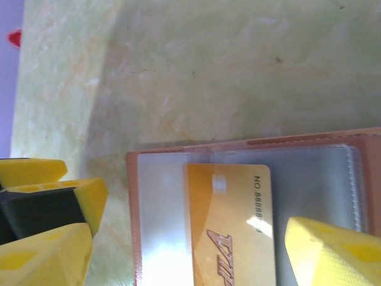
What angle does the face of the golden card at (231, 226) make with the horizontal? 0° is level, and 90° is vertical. 1 degree
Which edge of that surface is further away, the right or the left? the left edge
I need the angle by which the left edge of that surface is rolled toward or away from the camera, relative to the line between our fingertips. away from the camera by 42 degrees
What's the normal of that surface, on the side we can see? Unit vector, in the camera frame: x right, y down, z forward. x=-0.65, y=0.02, z=-0.76
